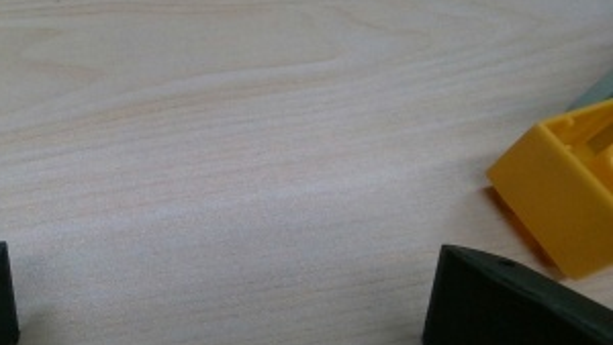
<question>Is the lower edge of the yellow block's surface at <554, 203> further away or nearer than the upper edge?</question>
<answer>further away</answer>
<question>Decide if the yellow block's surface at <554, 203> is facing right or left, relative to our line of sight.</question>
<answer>left</answer>
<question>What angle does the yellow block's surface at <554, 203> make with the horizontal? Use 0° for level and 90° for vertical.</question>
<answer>86°</answer>
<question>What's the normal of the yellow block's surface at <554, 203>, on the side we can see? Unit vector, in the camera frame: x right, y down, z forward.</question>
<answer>x=-0.85, y=0.20, z=-0.48</answer>
